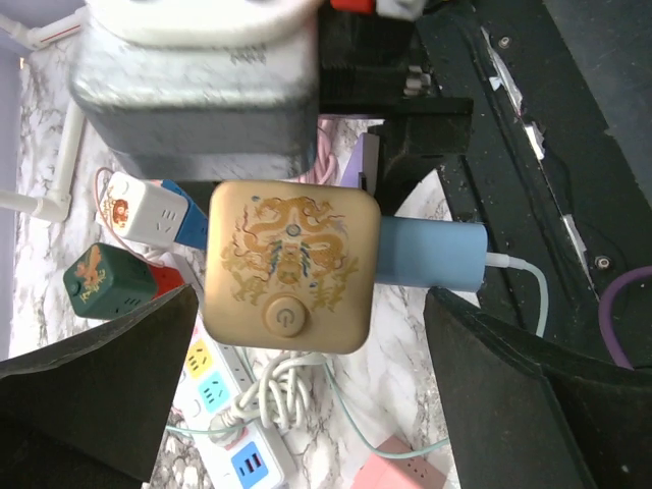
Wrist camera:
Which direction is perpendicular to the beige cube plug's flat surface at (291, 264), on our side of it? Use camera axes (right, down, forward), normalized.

(0.00, 0.03, -1.00)

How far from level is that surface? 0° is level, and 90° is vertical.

28 degrees.

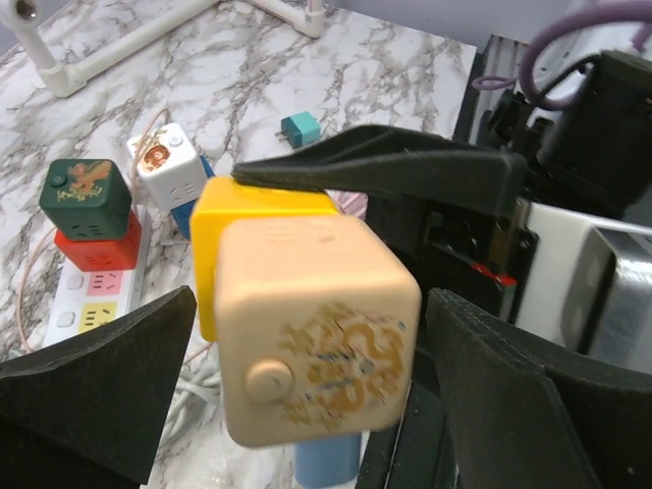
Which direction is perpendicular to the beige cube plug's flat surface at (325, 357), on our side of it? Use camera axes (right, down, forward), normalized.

(0.16, 0.33, -0.93)

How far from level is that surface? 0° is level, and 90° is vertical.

49 degrees.

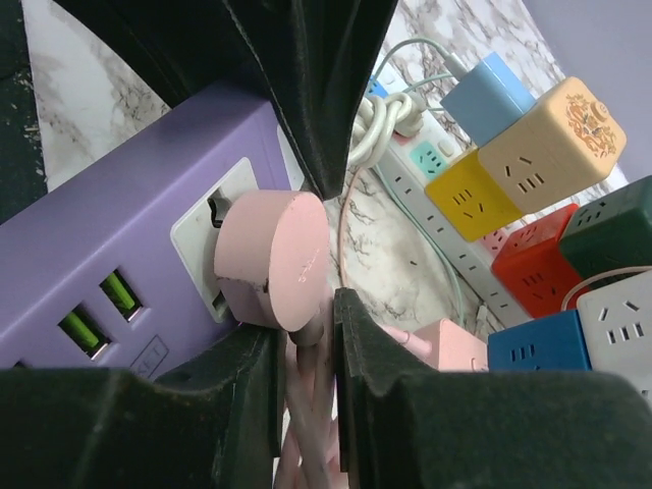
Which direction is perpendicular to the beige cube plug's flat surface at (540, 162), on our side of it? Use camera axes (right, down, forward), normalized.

(-0.66, 0.55, -0.52)

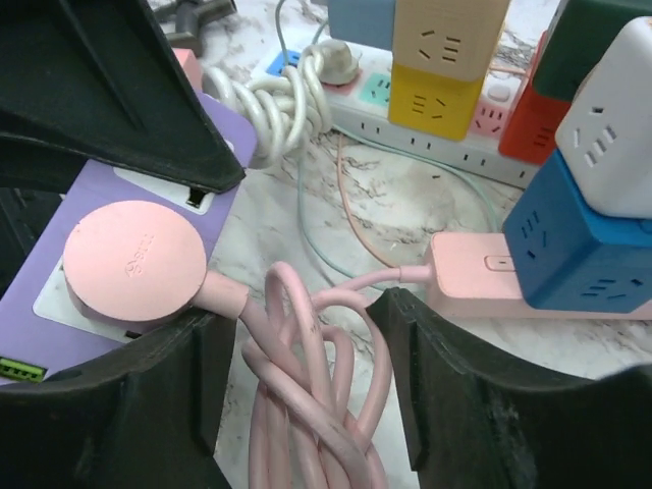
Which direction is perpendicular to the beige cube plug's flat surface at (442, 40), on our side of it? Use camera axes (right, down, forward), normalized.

(-0.41, 0.77, -0.49)

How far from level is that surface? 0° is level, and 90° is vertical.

85 degrees.

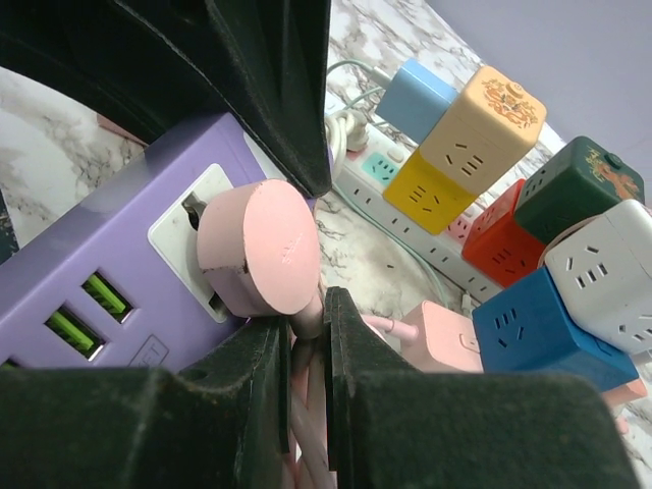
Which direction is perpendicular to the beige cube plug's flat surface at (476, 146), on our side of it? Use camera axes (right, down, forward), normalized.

(-0.50, 0.64, -0.58)

